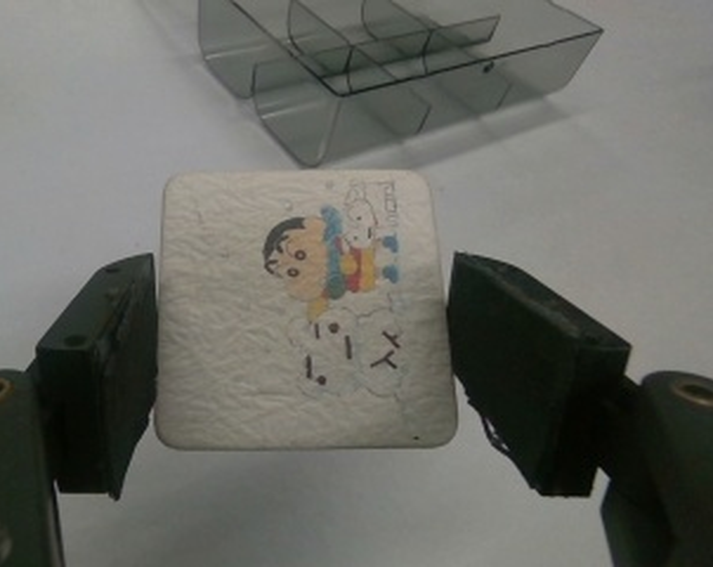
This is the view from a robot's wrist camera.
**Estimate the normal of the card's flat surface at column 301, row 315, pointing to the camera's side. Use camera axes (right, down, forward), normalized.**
x=0.19, y=-0.27, z=-0.95

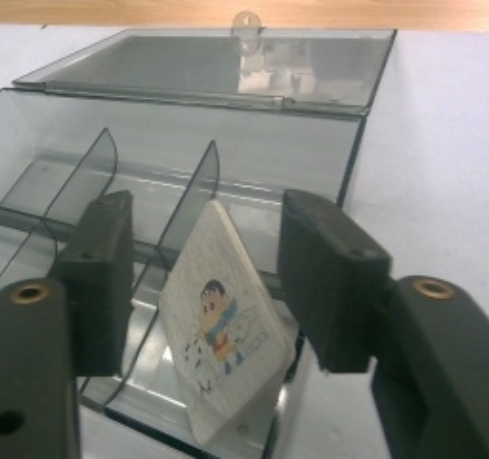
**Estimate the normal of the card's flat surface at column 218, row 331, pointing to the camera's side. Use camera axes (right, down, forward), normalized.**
x=-0.81, y=-0.07, z=-0.59

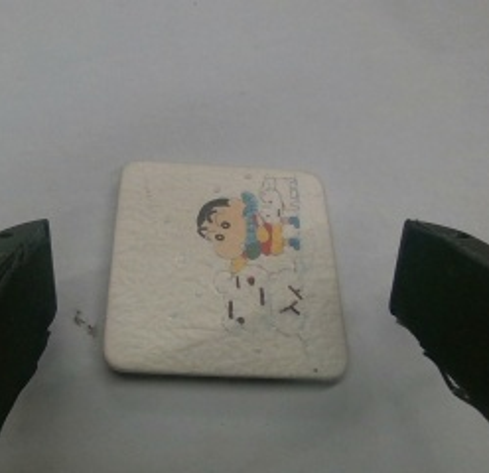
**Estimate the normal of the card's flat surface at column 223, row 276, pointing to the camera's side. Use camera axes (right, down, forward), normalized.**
x=0.20, y=-0.45, z=-0.87

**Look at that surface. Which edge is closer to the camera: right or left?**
Left

